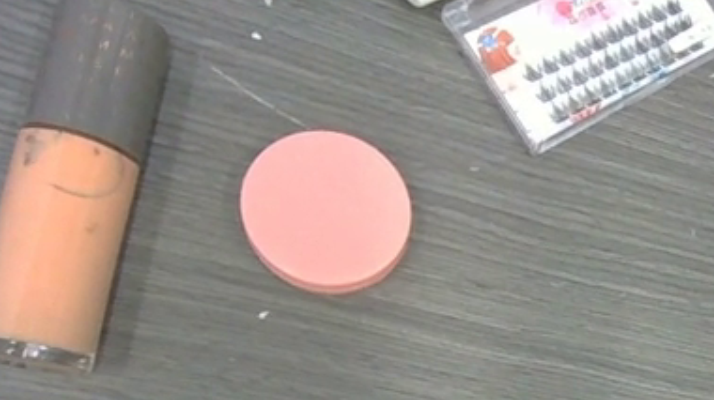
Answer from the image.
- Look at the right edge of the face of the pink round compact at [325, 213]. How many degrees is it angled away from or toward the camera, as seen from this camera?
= 2° toward the camera
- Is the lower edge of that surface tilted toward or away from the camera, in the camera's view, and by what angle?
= 16° toward the camera
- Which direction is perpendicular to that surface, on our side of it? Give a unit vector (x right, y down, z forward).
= x=0.00, y=-0.30, z=-0.96
